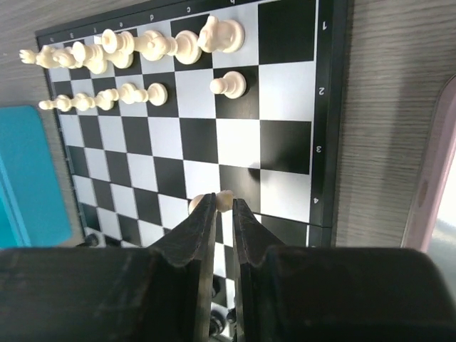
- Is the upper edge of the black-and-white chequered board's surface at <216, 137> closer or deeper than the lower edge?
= closer
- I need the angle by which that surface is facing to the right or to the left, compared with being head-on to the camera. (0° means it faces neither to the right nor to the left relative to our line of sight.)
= left by 33 degrees
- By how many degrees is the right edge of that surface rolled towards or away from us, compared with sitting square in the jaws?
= towards by 30 degrees
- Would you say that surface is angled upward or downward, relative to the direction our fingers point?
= up
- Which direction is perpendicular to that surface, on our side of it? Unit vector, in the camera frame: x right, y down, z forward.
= [-0.51, 0.28, -0.81]
